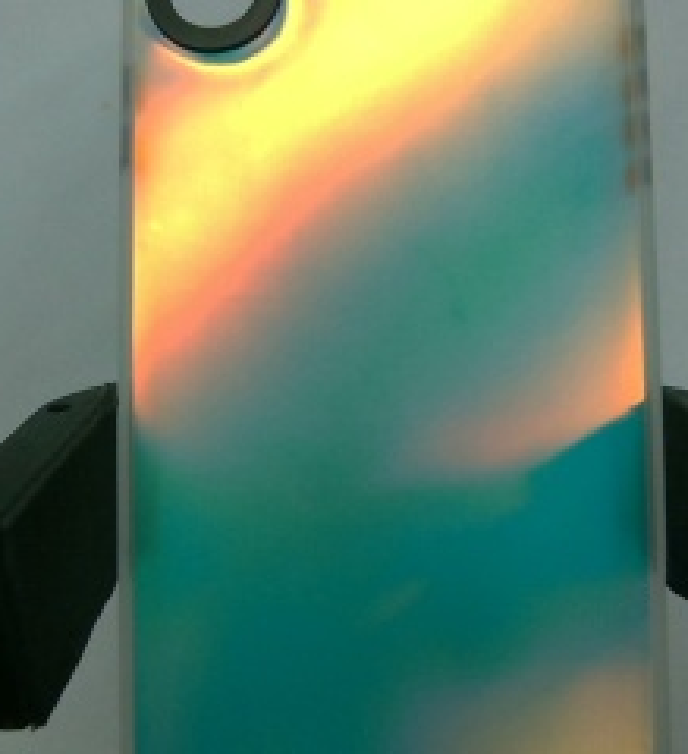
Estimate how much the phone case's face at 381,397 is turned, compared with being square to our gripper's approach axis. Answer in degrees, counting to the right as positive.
1
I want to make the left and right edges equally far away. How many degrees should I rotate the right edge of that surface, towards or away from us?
turn it 5 degrees towards us
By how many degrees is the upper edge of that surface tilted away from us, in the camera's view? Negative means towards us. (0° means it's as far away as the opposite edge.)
2
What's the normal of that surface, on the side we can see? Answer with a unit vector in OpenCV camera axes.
[0.03, -0.07, -1.00]
